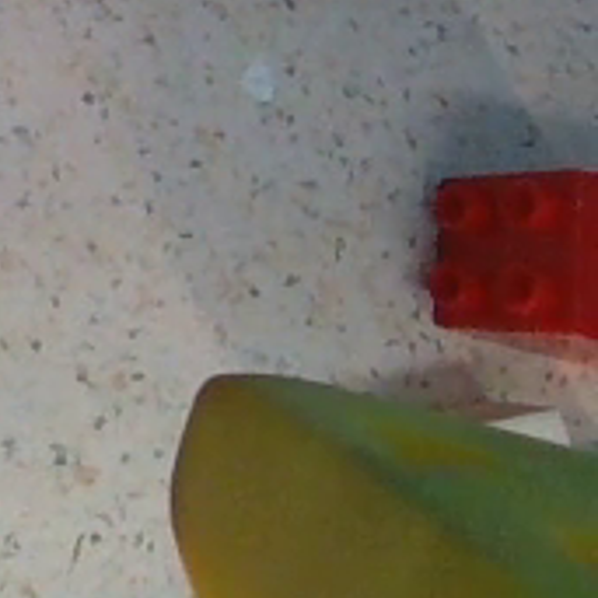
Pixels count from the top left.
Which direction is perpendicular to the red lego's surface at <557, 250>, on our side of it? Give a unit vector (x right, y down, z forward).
x=-0.70, y=-0.15, z=-0.70
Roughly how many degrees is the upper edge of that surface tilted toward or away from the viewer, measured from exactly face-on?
12 degrees away from the viewer
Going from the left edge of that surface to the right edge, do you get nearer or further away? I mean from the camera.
Nearer
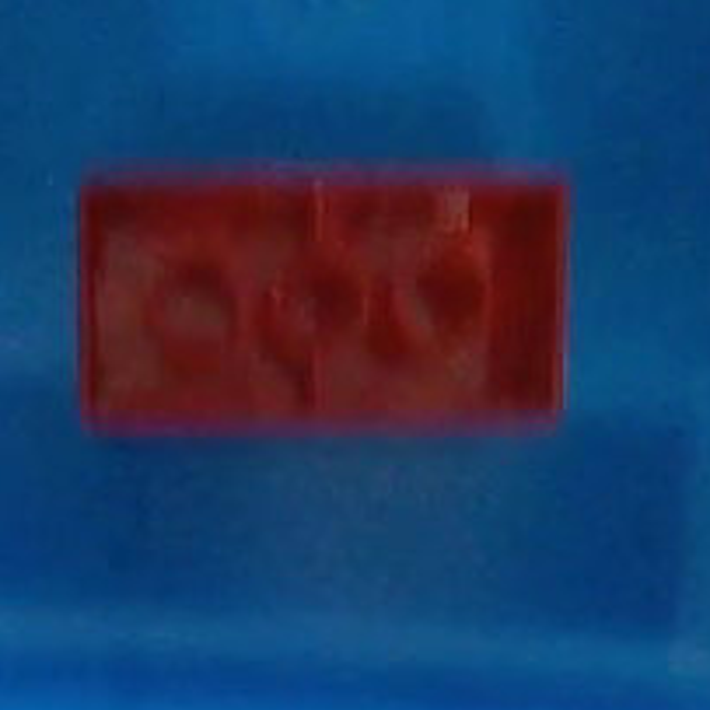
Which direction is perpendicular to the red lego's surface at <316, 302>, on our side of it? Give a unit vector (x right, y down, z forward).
x=0.14, y=-0.07, z=-0.99
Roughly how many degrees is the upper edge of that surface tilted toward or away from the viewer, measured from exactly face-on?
6 degrees away from the viewer
